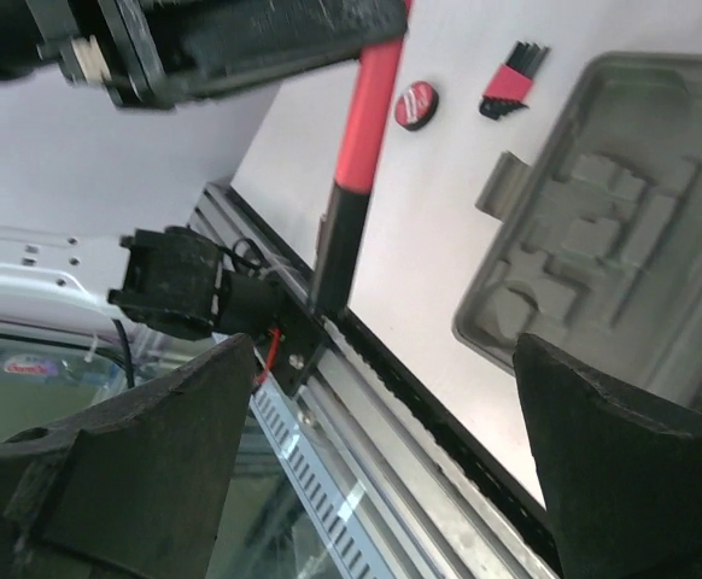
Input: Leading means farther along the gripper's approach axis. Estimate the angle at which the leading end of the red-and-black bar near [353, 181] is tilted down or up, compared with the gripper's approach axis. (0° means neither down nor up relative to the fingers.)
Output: 55° up.
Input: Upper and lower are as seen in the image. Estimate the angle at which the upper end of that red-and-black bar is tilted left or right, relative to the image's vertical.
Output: 12° right.
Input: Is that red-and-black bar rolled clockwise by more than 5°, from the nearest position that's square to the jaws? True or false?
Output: True.
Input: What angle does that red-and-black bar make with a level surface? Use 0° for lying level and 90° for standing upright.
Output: 16°.
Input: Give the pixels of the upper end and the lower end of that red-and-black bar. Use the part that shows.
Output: [385, 34] and [325, 313]
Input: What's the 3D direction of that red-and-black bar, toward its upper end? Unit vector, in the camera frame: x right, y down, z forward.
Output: [0.21, -0.93, -0.29]
